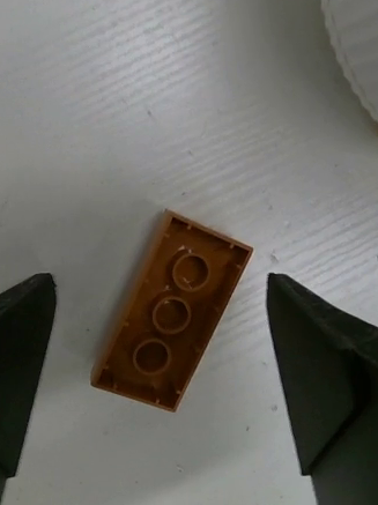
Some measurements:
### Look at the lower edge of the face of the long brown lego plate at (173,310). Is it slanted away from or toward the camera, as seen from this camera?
Away.

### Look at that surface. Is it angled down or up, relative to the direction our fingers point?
Up.

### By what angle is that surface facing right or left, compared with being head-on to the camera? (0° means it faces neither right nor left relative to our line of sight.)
11 deg right.

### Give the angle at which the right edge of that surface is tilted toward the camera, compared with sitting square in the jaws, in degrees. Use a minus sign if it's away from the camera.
-11

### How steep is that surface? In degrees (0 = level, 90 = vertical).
1 deg.

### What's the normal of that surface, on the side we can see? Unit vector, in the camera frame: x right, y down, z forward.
[0.22, 0.22, -0.95]

